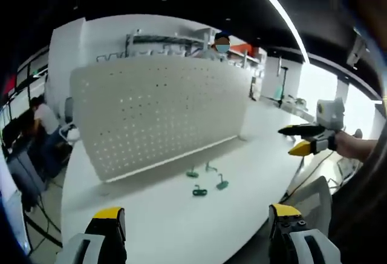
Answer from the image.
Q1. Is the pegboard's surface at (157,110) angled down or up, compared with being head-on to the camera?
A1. Down.

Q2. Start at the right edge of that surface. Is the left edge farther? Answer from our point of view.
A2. No.

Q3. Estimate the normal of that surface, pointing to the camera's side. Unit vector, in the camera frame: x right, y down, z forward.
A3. x=0.57, y=0.40, z=-0.72

